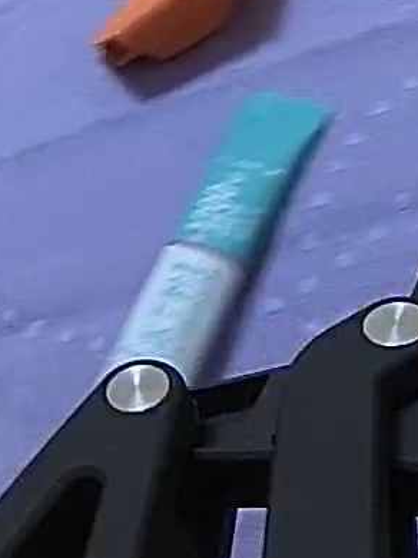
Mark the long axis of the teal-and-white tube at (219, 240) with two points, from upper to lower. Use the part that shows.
(299, 89) and (147, 392)
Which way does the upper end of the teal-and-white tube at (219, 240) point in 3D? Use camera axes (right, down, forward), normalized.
[0.43, -0.81, 0.38]
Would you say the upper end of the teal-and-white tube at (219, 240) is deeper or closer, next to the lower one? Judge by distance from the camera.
deeper
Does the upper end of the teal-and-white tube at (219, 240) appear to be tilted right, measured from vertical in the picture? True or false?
true
